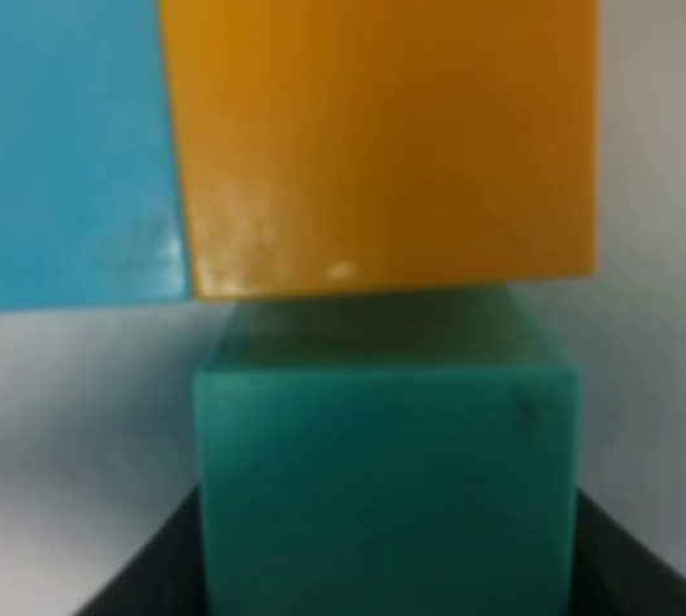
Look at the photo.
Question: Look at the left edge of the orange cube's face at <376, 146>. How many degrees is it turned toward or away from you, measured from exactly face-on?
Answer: away by 1 degree

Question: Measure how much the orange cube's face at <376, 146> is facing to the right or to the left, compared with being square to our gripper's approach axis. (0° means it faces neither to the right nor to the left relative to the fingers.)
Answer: left by 5 degrees

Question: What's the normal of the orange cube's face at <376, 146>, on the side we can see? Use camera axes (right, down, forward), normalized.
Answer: [-0.06, 0.20, -0.98]

